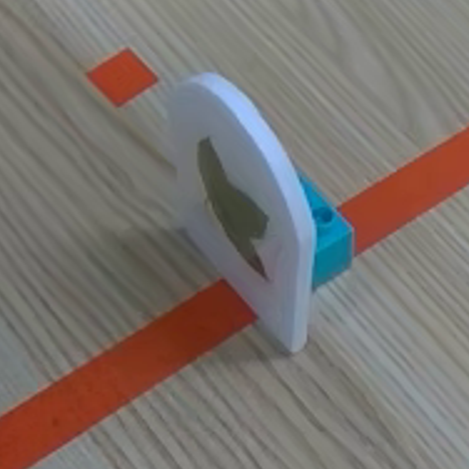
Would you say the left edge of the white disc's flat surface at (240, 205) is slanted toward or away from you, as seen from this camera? away from me
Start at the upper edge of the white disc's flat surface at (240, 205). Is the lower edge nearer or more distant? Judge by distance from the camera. more distant
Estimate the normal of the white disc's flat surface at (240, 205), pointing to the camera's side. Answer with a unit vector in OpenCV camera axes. (-0.82, 0.47, -0.33)
